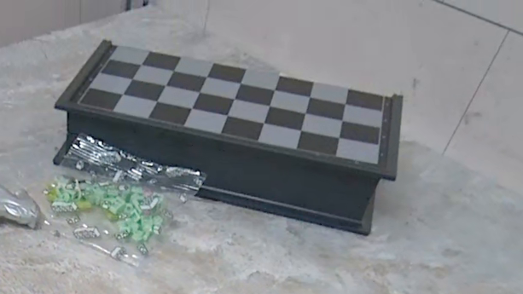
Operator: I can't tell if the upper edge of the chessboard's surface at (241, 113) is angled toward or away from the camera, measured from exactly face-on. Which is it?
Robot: Away.
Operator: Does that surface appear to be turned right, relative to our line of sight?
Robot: Yes.
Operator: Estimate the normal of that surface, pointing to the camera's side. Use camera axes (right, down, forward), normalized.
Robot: [0.22, -0.89, -0.40]
